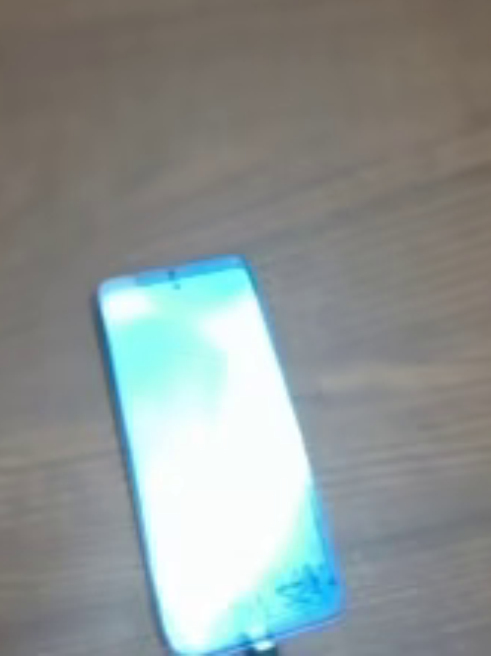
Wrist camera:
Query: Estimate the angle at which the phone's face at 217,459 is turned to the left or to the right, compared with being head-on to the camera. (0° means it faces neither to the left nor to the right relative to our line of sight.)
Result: 6 degrees right.
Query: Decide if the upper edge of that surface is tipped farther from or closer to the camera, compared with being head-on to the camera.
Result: Farther.
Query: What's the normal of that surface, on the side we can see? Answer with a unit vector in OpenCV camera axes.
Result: x=0.14, y=-0.27, z=-0.95
